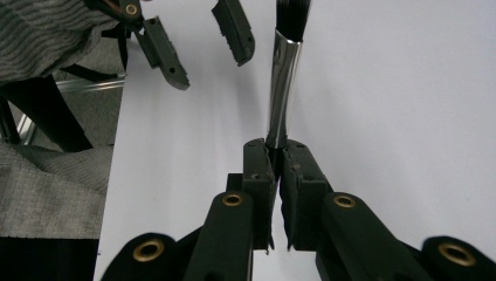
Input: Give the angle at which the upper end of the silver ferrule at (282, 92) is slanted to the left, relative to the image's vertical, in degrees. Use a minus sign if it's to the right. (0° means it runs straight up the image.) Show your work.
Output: Ends: upper (290, 32); lower (275, 148)
Result: -8
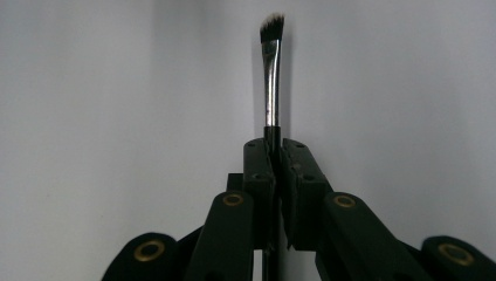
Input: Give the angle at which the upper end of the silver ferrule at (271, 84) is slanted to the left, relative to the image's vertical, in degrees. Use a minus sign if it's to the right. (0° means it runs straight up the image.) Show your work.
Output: Ends: upper (271, 40); lower (271, 125)
Result: 0
